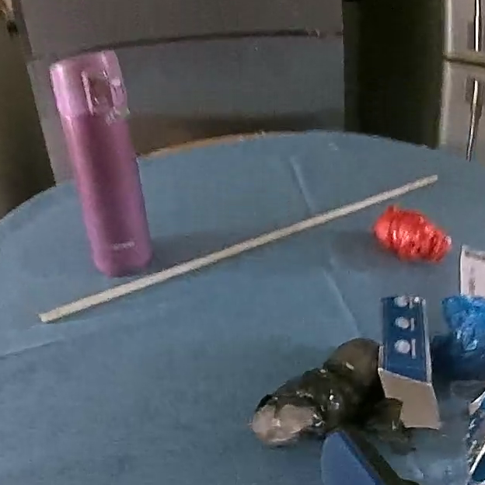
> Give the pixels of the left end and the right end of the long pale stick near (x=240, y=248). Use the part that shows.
(x=40, y=319) and (x=437, y=177)
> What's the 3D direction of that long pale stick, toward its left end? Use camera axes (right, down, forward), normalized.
(-0.84, 0.30, -0.46)
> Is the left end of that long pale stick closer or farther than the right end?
closer
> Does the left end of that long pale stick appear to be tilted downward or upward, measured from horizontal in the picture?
downward
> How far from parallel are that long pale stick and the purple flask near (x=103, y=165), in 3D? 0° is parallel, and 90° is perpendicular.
87°
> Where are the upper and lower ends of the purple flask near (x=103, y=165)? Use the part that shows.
(x=77, y=55) and (x=130, y=274)
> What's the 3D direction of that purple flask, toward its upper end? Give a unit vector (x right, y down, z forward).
(-0.05, -0.82, -0.57)
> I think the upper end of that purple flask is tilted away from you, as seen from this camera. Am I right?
no
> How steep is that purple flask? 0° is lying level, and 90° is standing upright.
87°
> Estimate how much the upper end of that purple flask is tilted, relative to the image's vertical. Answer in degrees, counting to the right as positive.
-14
